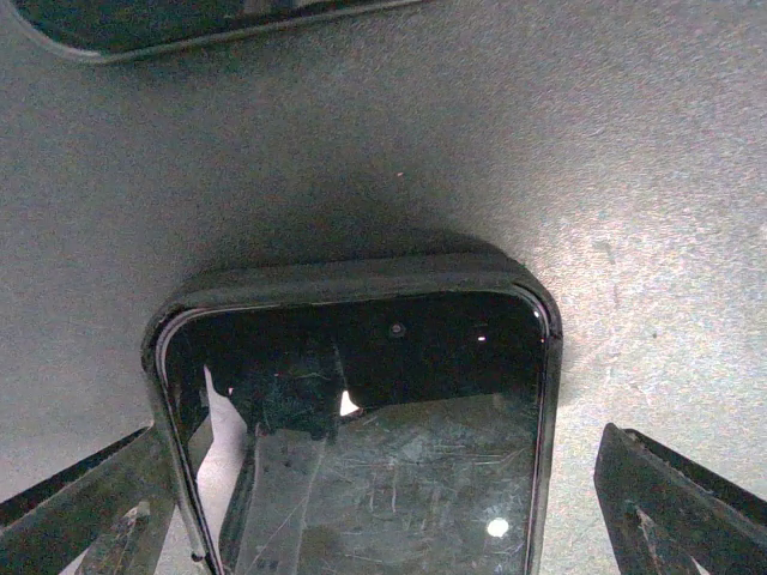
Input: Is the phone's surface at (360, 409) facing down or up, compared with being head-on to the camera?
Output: down
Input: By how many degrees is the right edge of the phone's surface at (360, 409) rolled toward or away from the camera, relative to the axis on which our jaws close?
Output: 4 degrees away from the camera
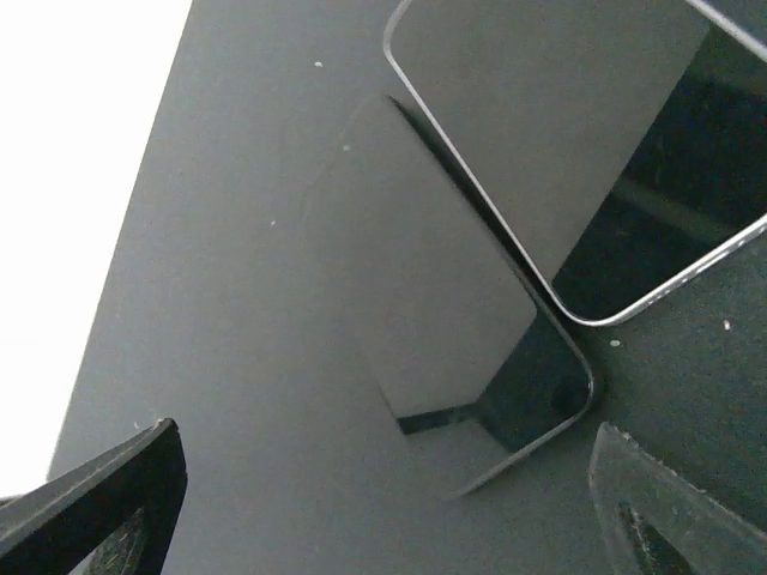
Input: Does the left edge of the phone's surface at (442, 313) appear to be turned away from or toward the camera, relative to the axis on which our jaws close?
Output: away from the camera
